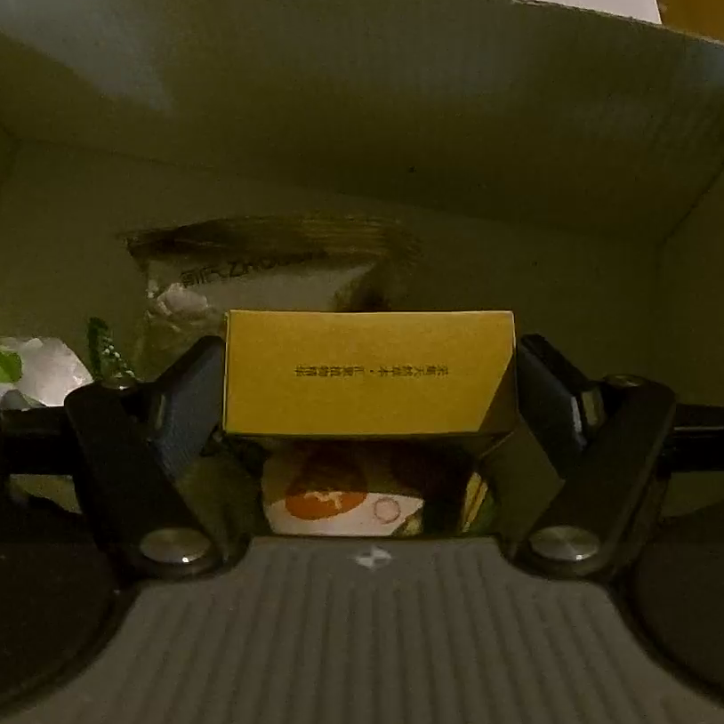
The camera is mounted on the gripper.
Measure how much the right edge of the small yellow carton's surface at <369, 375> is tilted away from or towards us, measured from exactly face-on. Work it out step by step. Normal (right, down, forward): x=0.03, y=0.05, z=-1.00
Result: 2° away
